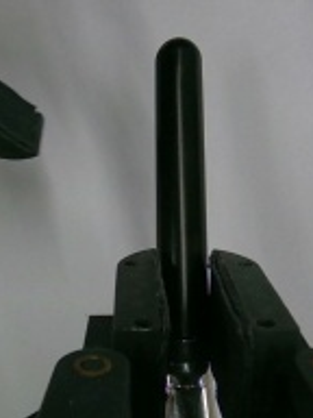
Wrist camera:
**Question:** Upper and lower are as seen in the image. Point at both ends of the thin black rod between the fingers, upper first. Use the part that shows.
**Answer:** (177, 39) and (186, 366)

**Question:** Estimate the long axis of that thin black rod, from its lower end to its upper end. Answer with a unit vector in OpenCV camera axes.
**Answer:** [-0.03, -0.99, 0.15]

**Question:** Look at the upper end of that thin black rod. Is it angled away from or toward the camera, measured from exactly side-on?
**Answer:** away

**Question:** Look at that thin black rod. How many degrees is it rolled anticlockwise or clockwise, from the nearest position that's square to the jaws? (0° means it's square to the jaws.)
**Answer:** 2 degrees anticlockwise

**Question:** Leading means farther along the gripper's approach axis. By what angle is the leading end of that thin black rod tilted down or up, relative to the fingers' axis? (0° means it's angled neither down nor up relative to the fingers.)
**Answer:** 70 degrees up

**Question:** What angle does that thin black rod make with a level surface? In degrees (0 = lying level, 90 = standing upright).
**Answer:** 4 degrees

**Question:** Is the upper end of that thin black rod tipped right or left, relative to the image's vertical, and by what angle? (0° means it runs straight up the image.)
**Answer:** 2 degrees left

